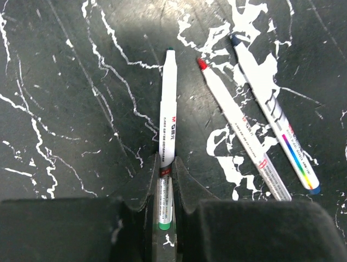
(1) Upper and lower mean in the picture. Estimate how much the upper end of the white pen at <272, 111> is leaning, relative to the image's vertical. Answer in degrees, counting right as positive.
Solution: -28
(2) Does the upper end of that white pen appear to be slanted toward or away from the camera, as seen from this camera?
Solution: Toward.
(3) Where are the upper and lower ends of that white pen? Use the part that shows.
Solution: <231, 35> and <316, 193>
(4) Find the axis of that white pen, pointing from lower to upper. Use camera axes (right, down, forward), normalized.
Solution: [-0.57, -0.76, -0.32]
